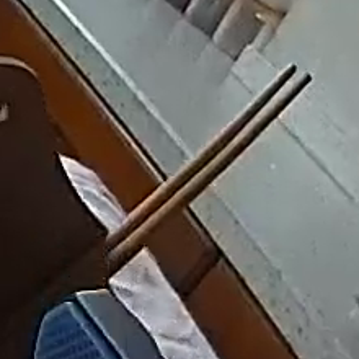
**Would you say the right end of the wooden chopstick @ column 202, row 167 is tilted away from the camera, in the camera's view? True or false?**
True.

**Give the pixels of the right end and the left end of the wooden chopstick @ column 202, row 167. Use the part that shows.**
column 304, row 68 and column 96, row 261

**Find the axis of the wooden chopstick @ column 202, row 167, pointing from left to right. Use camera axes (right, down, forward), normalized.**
[0.74, -0.63, 0.23]

